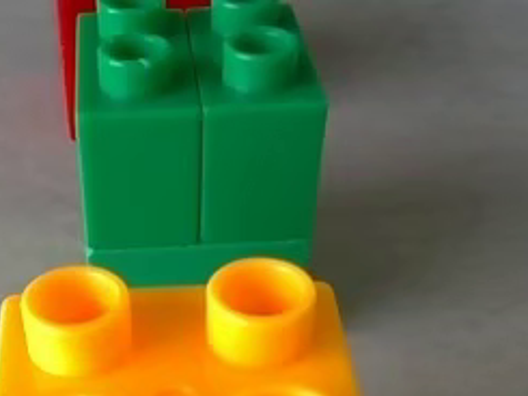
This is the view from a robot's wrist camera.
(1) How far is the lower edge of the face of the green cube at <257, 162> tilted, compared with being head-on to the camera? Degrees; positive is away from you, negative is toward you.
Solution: 27
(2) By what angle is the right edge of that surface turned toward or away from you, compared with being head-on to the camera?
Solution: Away by 8°
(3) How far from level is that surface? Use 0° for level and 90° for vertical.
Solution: 85°
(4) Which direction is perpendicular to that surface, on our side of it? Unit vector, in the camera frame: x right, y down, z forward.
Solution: (0.13, 0.49, -0.86)
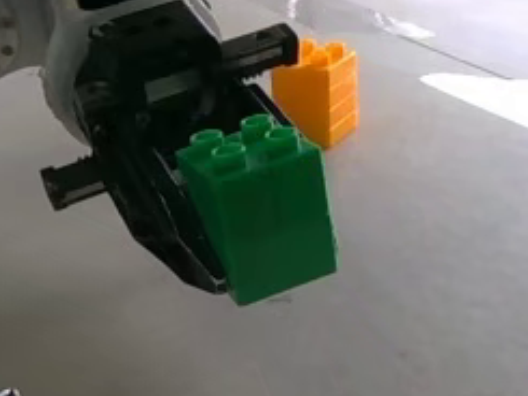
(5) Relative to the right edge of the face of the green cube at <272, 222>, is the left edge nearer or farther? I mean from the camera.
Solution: Nearer
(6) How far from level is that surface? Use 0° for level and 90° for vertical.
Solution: 88°
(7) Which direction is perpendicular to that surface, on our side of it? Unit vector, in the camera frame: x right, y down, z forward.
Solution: (0.29, 0.36, -0.89)
